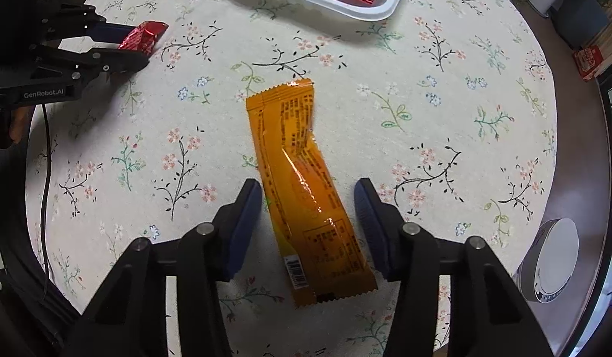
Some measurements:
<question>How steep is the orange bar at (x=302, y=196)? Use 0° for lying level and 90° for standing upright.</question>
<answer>0°</answer>
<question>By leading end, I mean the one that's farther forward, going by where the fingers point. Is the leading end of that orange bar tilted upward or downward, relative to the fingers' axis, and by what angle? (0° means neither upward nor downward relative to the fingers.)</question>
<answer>Upward by 55°</answer>
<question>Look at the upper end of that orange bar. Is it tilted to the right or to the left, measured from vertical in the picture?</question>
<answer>To the left</answer>
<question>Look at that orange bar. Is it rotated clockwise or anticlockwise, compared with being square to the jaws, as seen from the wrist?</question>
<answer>Anticlockwise</answer>
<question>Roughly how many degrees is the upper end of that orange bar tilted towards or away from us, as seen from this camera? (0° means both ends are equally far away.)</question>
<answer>Away from us by 4°</answer>
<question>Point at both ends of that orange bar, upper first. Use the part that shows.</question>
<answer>(x=270, y=86) and (x=336, y=304)</answer>
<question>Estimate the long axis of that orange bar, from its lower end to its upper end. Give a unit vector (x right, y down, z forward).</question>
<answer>(-0.29, -0.95, 0.13)</answer>
